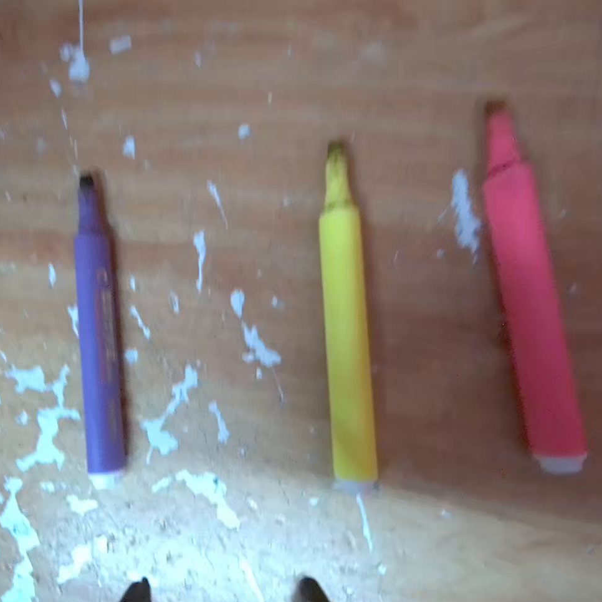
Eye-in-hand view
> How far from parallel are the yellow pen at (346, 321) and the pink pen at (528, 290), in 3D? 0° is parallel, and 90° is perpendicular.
7 deg.
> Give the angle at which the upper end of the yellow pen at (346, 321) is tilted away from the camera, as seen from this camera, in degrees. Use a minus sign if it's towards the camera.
5
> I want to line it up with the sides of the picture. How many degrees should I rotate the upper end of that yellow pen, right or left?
Turn it right by 3 deg.
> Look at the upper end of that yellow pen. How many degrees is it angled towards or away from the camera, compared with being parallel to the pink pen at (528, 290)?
0 deg.
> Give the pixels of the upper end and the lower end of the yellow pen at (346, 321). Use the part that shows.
(337, 141) and (354, 490)
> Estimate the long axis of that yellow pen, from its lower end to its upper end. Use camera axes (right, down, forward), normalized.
x=-0.06, y=-0.99, z=0.13
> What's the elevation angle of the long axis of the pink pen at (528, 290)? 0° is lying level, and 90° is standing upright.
0 deg.
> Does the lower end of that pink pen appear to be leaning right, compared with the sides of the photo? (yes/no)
Yes.
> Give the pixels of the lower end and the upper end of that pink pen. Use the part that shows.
(562, 473) and (493, 106)
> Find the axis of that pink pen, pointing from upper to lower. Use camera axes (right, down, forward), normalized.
x=0.18, y=0.97, z=-0.15
